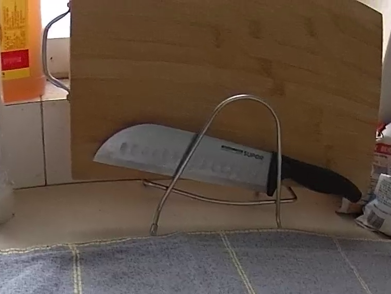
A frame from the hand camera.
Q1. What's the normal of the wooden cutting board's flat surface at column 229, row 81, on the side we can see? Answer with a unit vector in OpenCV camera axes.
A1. [0.35, 0.10, -0.93]

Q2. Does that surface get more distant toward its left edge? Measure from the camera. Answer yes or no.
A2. No

